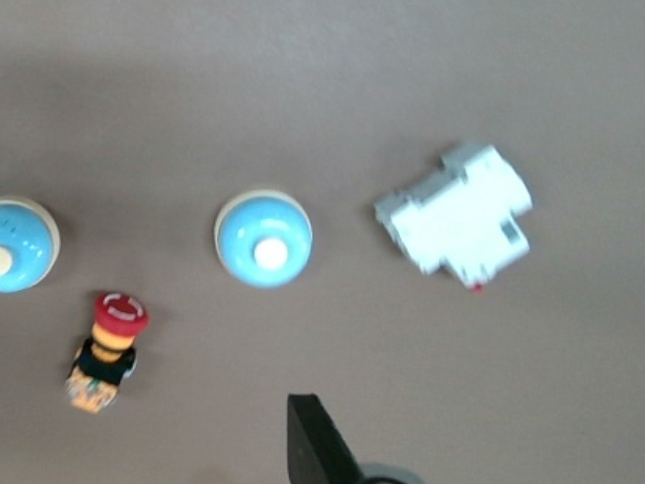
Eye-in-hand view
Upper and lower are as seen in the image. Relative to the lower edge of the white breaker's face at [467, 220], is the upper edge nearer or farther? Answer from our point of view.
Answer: nearer
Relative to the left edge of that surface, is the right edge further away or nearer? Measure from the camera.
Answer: further away
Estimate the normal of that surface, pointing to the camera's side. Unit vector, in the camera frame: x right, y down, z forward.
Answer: [0.20, 0.24, -0.95]
